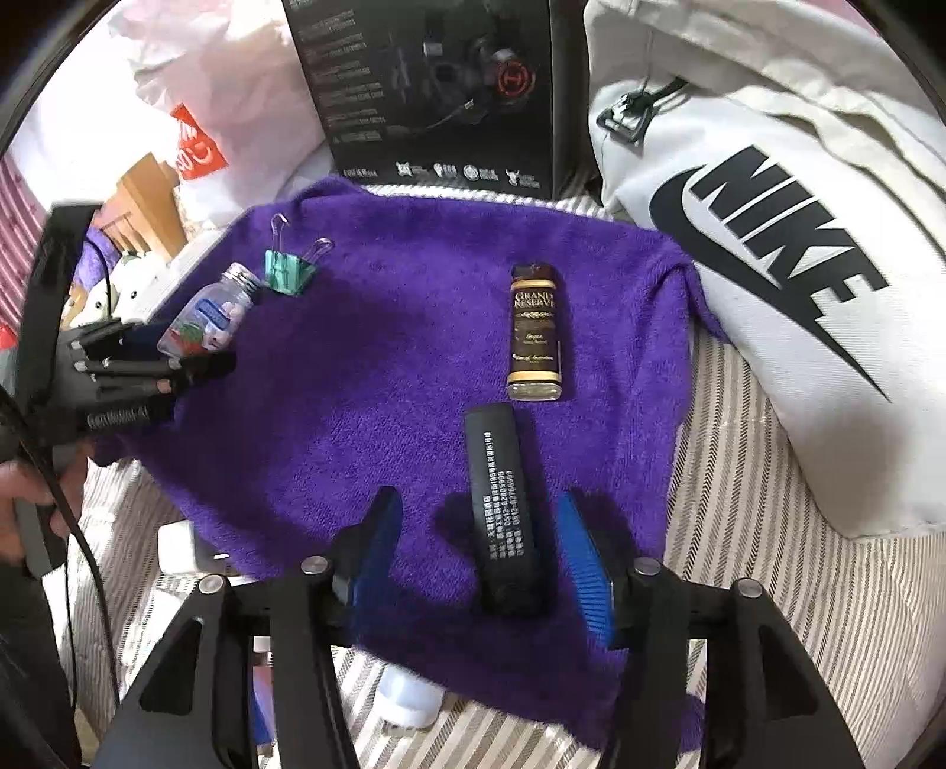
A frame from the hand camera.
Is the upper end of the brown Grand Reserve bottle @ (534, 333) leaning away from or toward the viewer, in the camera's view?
Away.

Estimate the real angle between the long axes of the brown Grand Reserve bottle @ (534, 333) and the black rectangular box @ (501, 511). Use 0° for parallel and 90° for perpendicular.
9 degrees.

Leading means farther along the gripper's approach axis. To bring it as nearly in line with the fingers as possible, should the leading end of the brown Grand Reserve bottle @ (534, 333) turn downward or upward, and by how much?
Turn it 47 degrees down.

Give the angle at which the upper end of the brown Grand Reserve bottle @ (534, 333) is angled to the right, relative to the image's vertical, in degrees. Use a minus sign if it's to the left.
-3

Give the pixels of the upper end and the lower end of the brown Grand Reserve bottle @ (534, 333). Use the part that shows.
(530, 265) and (537, 401)

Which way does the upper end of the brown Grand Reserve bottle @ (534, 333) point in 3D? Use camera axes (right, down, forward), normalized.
(0.06, -0.86, 0.51)

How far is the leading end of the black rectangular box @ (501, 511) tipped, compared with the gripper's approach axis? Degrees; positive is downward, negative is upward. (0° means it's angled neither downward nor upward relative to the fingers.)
-45

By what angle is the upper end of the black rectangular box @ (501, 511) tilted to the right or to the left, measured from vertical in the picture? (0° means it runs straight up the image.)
8 degrees left.

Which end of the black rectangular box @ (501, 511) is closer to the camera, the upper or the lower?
Lower.

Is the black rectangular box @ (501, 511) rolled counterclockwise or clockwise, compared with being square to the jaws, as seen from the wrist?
CCW.

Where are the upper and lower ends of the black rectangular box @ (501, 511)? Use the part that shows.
(486, 405) and (515, 618)

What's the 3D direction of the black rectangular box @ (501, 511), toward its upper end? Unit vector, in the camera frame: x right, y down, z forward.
(-0.10, -0.84, 0.54)

